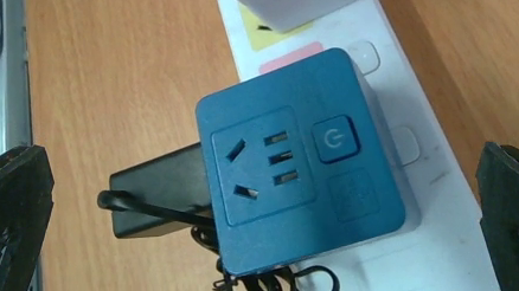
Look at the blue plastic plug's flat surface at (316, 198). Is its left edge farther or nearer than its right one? farther
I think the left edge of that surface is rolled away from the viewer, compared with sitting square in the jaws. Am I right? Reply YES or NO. YES
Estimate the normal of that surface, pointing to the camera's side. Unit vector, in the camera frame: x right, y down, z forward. x=-0.37, y=-0.13, z=-0.92
